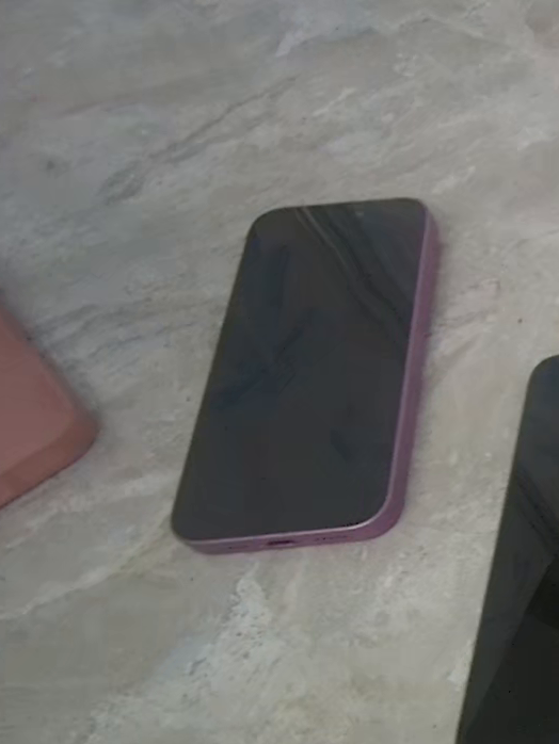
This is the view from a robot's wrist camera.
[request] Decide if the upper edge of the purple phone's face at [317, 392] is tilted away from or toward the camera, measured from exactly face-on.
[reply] Away from the camera
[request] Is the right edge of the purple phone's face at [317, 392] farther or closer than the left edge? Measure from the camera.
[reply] Closer
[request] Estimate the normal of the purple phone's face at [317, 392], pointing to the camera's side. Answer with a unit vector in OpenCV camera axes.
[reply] [-0.51, -0.63, -0.59]
